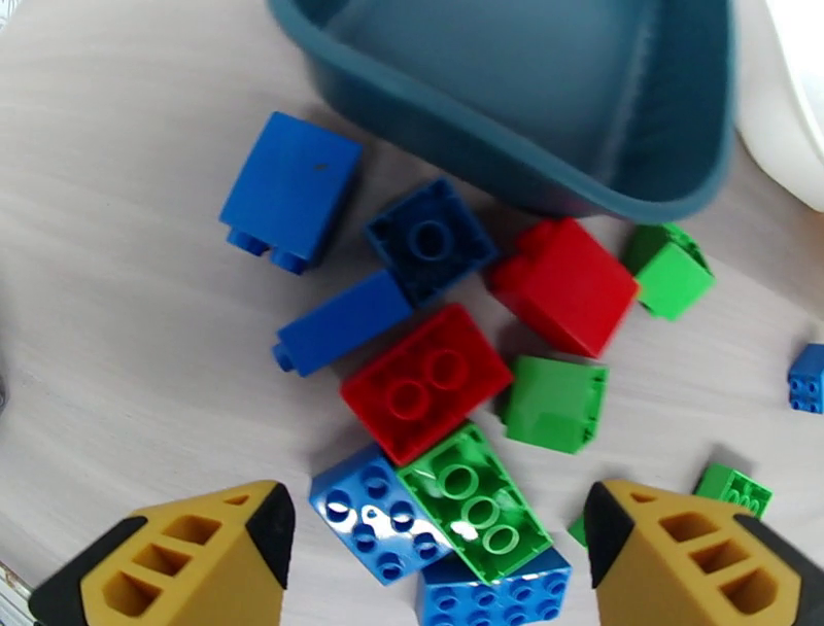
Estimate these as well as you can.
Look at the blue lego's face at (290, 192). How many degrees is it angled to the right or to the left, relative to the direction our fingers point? To the right by 12 deg.
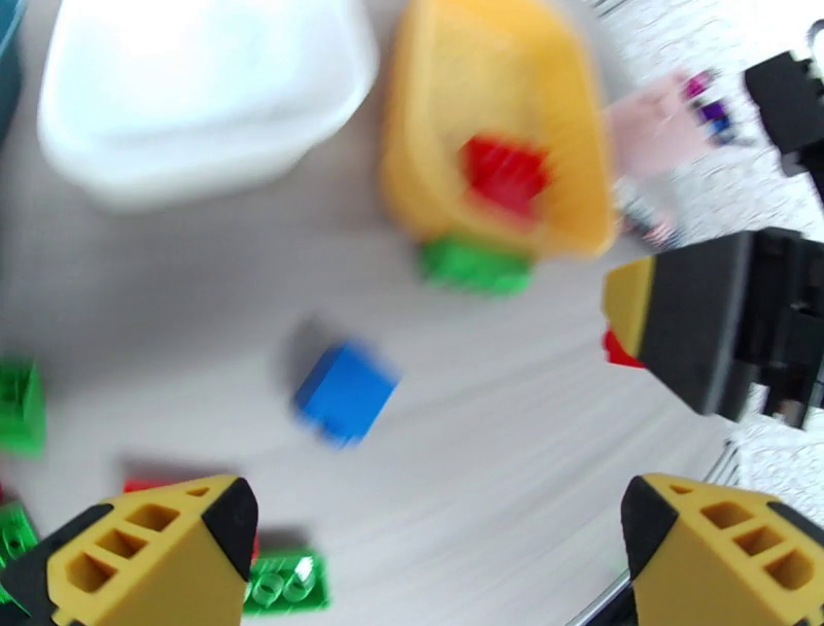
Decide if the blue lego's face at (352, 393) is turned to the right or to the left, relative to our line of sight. To the right.
